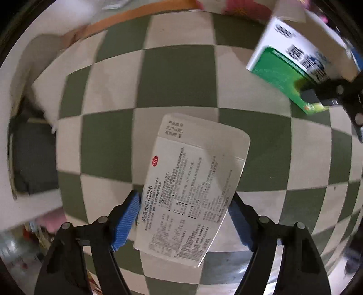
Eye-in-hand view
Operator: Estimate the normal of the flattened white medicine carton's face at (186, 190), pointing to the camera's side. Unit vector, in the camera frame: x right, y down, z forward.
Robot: (-0.15, -0.04, -0.99)
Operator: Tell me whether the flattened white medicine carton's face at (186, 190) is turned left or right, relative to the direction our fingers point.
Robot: left
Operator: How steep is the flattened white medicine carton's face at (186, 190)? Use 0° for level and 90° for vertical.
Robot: 2°
